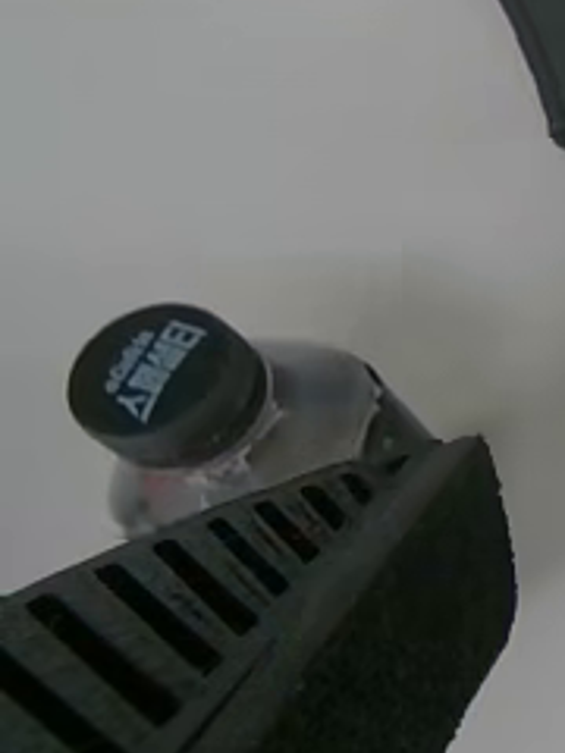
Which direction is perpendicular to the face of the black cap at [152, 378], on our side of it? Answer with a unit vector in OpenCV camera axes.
(-0.42, -0.43, -0.80)
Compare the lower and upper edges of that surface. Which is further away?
Upper.
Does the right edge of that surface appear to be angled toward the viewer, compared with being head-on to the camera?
Yes.
